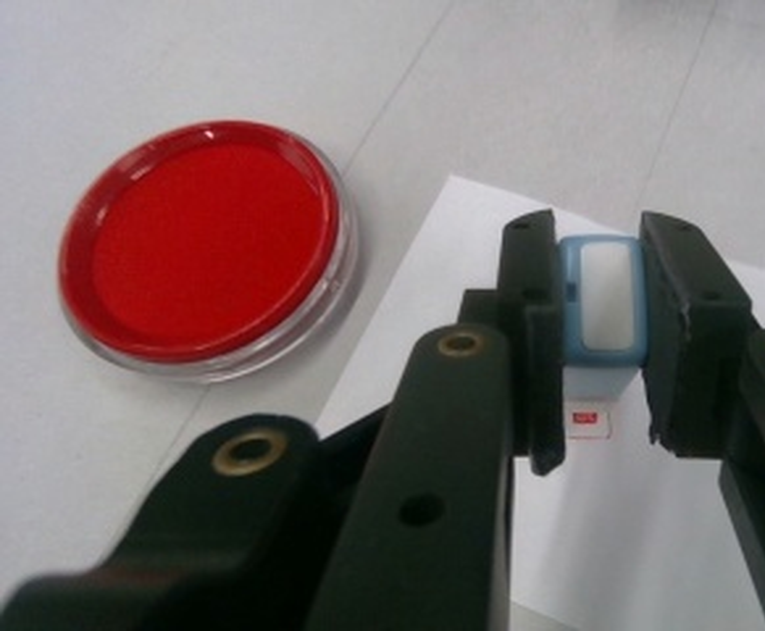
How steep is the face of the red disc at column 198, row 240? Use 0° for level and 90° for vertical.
1°

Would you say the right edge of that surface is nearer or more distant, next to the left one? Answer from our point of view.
Nearer

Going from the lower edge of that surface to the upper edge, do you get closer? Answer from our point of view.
Nope

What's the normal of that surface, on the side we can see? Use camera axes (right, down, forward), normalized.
[-0.28, -0.37, -0.89]

